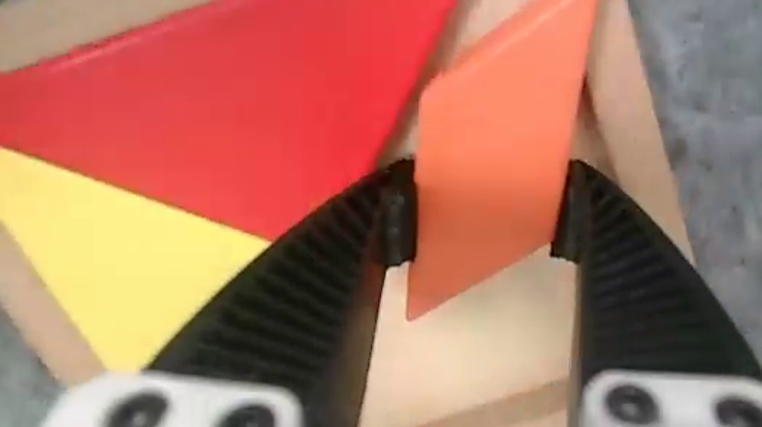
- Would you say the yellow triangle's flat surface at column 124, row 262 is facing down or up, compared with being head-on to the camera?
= down
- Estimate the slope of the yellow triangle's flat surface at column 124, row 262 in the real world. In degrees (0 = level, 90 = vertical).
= 1 degree
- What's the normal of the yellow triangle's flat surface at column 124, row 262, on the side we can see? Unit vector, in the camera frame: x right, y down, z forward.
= [-0.02, 0.53, -0.85]
